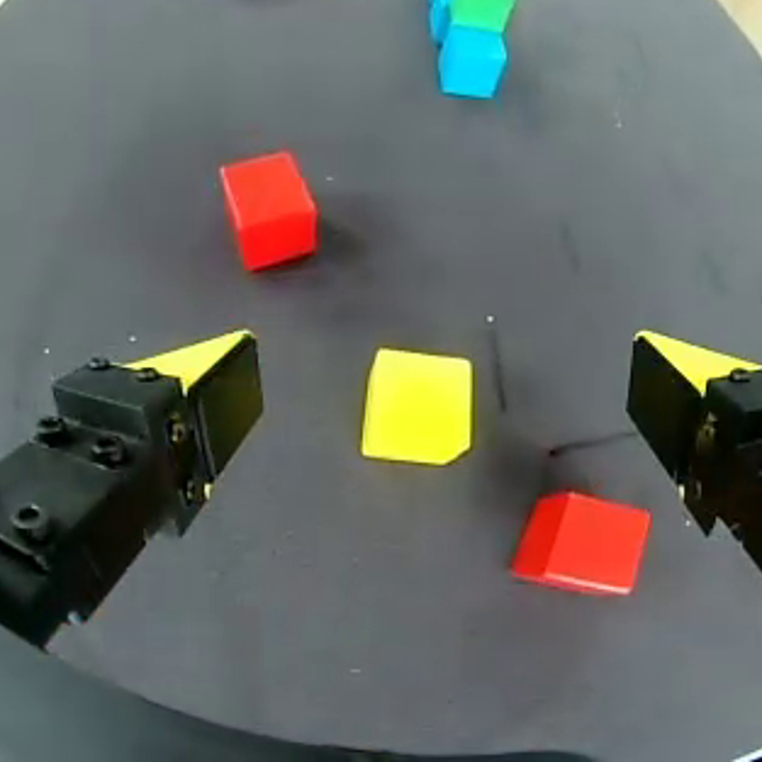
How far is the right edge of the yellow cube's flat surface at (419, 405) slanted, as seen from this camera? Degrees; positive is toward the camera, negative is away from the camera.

-9

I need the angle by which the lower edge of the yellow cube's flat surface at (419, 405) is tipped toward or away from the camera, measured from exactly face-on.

15 deg toward the camera.

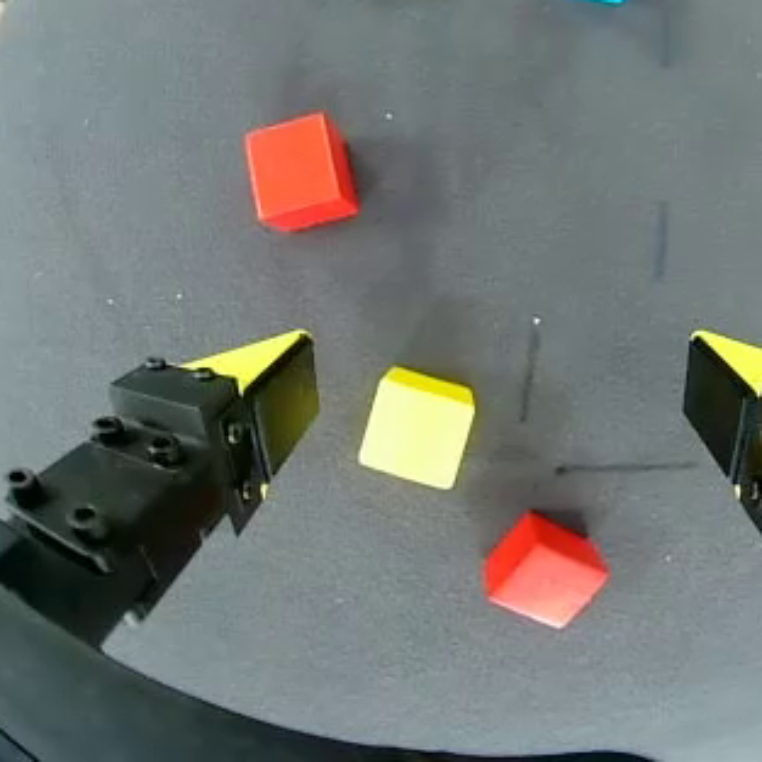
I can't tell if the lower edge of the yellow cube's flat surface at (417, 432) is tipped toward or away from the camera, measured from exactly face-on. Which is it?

Away from the camera.

